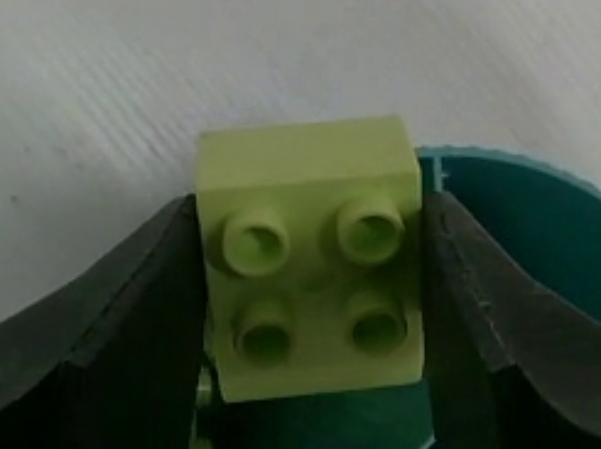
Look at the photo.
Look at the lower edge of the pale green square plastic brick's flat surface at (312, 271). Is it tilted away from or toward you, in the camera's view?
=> away
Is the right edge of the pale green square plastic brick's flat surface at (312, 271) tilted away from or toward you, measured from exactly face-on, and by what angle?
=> 5° away
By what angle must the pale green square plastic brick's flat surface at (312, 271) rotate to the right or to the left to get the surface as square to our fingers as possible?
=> turn it 7° left
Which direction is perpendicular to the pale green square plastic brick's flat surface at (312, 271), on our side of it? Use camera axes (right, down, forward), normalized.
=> (0.06, 0.46, -0.88)
